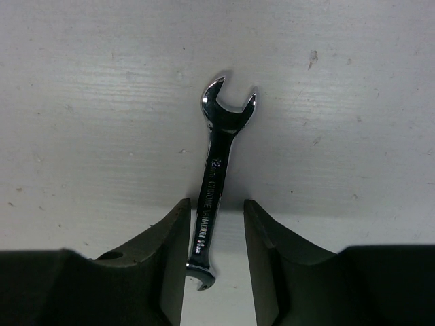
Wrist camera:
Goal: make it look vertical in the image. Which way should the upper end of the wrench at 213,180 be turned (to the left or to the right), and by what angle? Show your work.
Ends: upper 233,75; lower 193,289
Result: Turn it left by 11°
